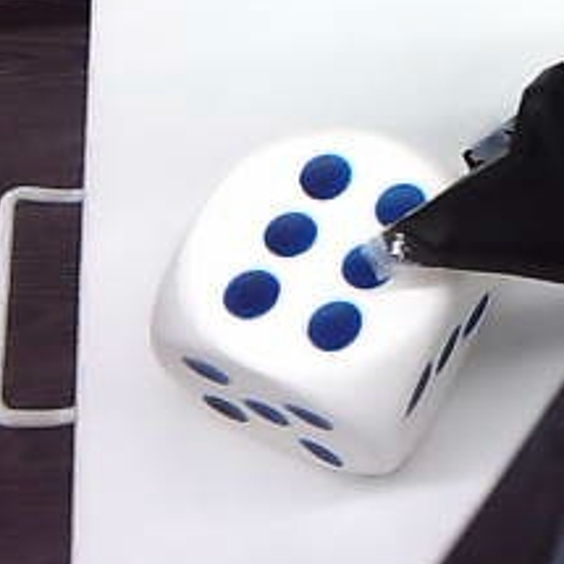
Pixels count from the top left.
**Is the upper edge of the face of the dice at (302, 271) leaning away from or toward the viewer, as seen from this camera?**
away from the viewer

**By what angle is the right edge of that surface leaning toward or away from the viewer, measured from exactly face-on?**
toward the viewer by 7°

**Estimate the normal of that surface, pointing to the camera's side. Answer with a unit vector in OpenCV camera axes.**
(-0.12, -0.39, -0.91)

